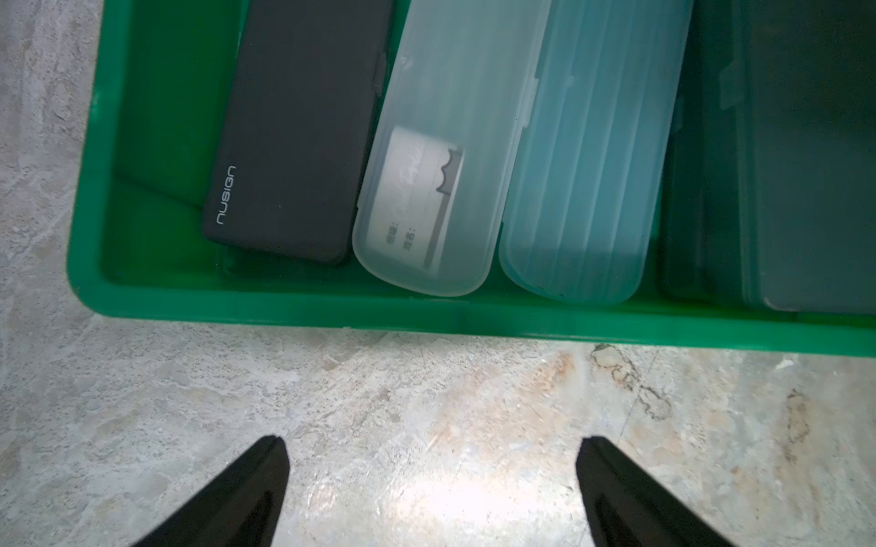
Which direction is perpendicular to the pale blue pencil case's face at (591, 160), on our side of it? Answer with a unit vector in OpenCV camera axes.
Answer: x=0.04, y=-0.08, z=-1.00
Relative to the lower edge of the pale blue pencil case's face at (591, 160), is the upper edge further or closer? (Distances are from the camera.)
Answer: further
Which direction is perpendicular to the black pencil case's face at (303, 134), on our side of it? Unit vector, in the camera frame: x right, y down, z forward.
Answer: x=0.10, y=-0.06, z=-0.99
